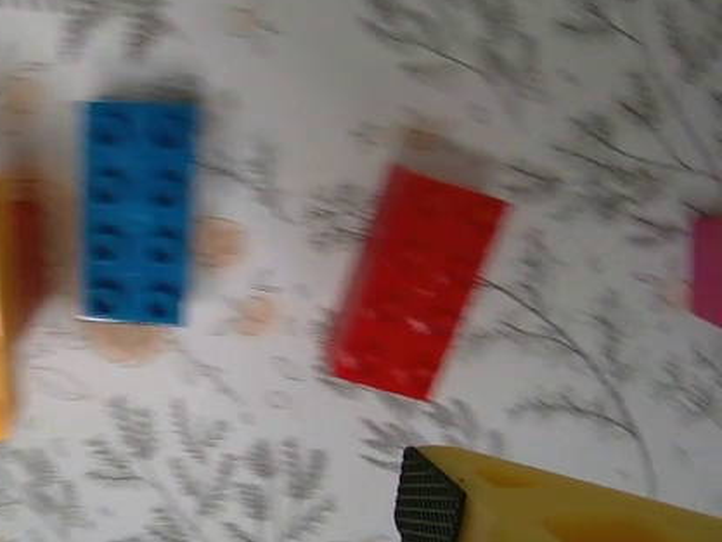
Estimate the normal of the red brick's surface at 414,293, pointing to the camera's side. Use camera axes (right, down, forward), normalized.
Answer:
[0.20, 0.32, -0.93]
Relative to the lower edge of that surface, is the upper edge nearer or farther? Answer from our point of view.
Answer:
nearer
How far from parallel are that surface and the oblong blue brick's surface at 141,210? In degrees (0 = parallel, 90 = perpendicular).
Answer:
2 deg
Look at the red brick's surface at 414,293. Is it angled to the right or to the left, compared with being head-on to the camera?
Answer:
to the right
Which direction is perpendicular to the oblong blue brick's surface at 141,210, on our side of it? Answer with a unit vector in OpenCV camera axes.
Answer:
[0.22, 0.29, -0.93]
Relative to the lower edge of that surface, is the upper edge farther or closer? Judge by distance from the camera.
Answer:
closer
